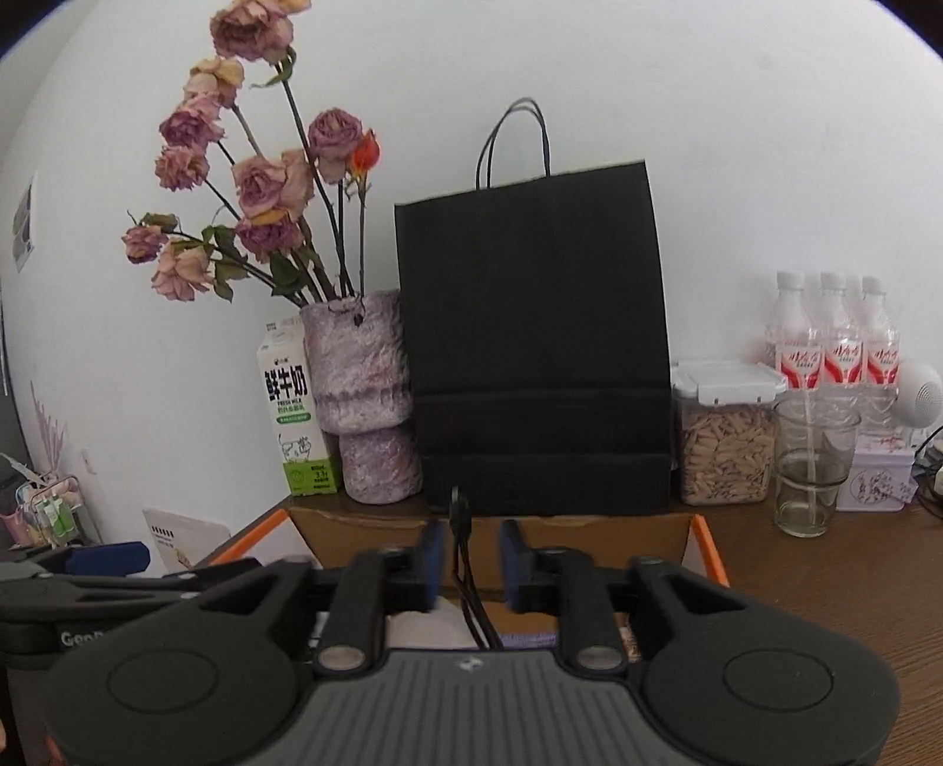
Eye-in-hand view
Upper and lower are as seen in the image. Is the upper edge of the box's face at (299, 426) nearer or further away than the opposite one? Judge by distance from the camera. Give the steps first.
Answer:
Normal (right, down, forward): (-0.06, 0.19, -0.98)
Result: Nearer
